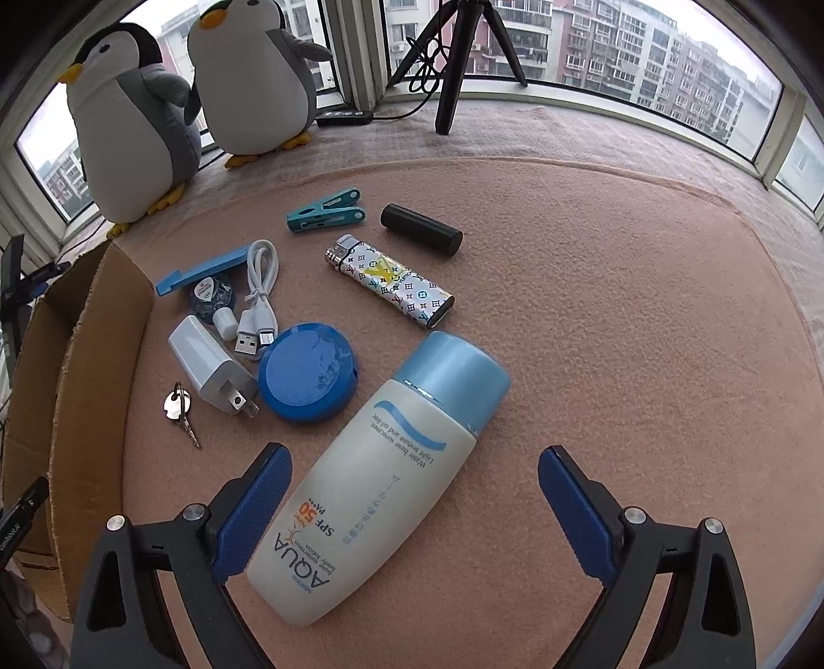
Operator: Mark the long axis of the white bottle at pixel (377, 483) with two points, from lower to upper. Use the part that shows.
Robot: (270, 608) and (477, 348)
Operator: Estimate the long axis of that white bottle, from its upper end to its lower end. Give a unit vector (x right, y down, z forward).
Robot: (-0.60, 0.74, -0.31)
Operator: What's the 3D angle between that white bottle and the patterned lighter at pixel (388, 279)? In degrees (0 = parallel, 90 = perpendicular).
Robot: 87 degrees
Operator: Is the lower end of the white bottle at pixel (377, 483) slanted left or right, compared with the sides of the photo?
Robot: left
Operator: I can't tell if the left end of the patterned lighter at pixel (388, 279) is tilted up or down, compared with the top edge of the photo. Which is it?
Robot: up
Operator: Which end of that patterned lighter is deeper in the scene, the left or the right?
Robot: left
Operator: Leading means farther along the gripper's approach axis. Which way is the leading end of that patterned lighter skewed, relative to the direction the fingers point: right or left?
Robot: left
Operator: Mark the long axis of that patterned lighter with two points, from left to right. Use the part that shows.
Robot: (331, 244) and (444, 317)
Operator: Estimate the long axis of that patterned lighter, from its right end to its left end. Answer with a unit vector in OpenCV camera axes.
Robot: (-0.76, -0.55, 0.34)
